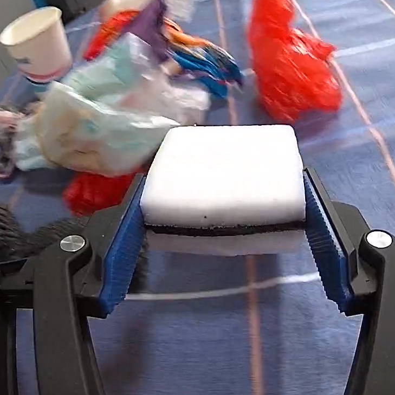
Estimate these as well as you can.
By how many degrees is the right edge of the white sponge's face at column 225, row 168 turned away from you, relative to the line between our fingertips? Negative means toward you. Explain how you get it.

Normal (right, down, forward): (-0.11, -0.68, -0.72)
Line between the fingertips: (1.00, 0.01, -0.07)
Result: -4

